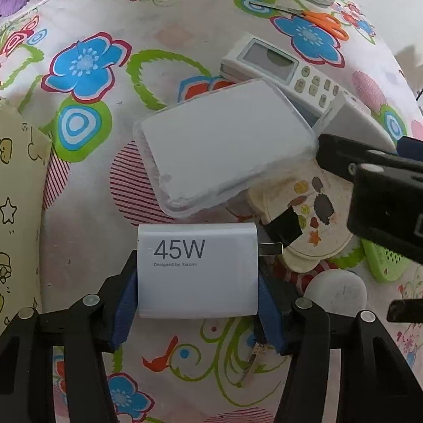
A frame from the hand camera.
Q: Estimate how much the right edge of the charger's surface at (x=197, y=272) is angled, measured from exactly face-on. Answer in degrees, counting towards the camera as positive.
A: -1
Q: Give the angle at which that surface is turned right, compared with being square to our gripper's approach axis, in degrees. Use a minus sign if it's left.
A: 0
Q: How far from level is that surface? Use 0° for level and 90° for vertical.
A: 3°
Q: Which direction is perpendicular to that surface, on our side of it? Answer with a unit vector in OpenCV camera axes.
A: [0.08, -0.18, -0.98]
